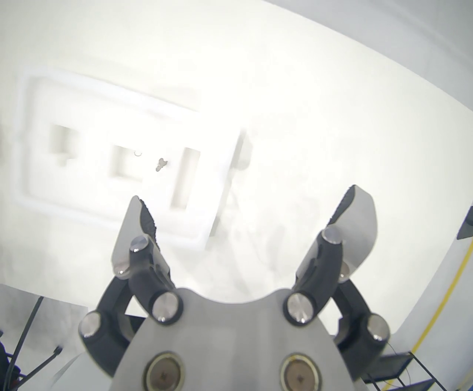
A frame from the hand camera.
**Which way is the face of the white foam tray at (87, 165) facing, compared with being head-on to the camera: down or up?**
Down

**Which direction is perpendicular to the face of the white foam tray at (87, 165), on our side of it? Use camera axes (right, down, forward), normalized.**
[0.09, 0.27, -0.96]

